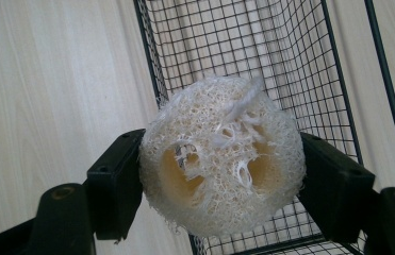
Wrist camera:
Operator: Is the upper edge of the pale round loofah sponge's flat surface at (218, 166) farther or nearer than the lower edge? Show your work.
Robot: Normal (right, down, forward): (-0.01, 0.21, -0.98)
Result: nearer
